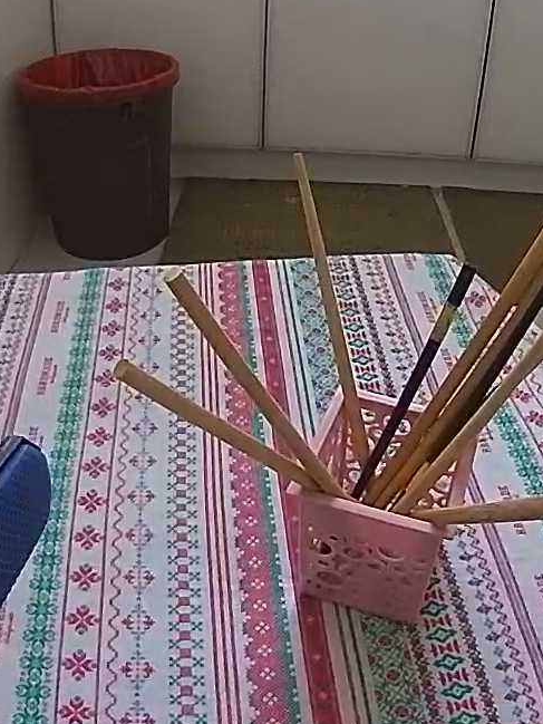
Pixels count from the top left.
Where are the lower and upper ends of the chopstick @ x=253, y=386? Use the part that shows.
x=340, y=499 and x=168, y=272
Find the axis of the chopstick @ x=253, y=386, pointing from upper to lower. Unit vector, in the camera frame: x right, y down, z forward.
(0.49, 0.69, 0.54)
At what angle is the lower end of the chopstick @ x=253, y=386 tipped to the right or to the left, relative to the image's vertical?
37° to the right
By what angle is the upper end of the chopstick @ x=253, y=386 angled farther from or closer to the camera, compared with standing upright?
3° farther from the camera
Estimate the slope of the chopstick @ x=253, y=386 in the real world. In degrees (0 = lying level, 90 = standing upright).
60°
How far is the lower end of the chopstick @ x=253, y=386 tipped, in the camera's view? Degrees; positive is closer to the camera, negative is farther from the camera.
-35
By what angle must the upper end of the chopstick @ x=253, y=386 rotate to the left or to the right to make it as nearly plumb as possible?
turn it 30° to the right
